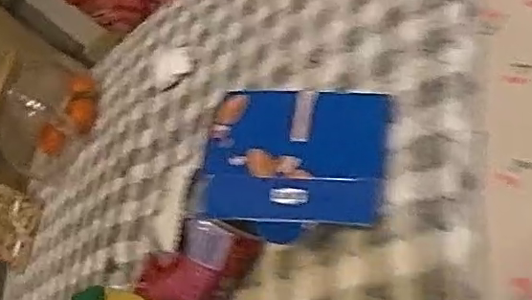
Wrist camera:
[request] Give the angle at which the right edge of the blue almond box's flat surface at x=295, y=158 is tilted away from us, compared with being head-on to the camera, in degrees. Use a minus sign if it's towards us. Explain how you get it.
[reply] Normal (right, down, forward): [-0.26, -0.49, -0.83]
Result: -15
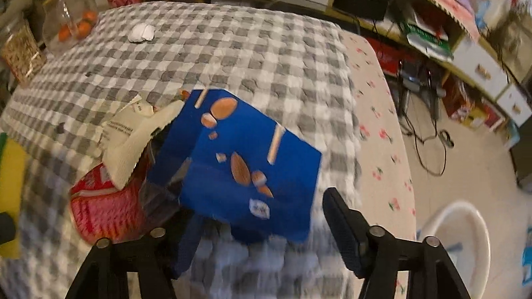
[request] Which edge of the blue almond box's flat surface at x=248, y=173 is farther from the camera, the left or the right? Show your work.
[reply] Normal (right, down, forward): [0.55, -0.26, -0.79]
Result: the right edge
